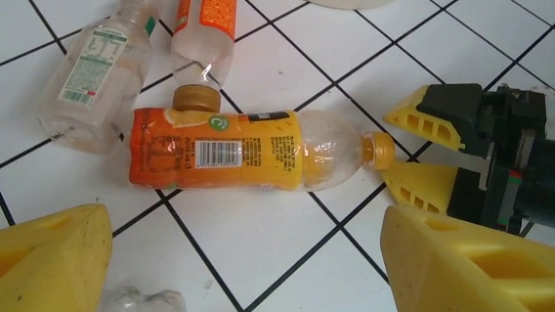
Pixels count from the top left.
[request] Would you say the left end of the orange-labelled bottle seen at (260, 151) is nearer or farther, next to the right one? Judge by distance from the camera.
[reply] nearer
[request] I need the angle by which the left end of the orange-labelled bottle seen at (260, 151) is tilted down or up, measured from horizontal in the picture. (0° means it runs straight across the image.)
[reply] 0°
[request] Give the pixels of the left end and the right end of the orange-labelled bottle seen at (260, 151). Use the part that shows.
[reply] (129, 150) and (394, 151)
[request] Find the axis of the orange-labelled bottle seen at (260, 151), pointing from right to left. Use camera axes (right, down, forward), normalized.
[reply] x=-0.96, y=0.01, z=-0.26
